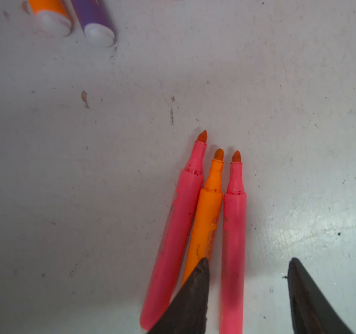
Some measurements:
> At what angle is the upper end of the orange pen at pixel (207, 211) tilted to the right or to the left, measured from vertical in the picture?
12° right
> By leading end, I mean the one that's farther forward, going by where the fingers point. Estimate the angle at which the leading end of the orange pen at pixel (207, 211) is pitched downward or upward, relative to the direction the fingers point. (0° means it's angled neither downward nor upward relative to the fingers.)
59° up
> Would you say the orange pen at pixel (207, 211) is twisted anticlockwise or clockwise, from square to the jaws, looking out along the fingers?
clockwise
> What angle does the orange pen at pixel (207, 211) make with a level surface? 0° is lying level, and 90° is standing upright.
5°
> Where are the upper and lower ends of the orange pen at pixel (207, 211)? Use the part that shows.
(220, 149) and (191, 285)
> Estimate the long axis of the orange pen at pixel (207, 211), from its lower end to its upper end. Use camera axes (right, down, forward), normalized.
x=0.22, y=-0.97, z=-0.01
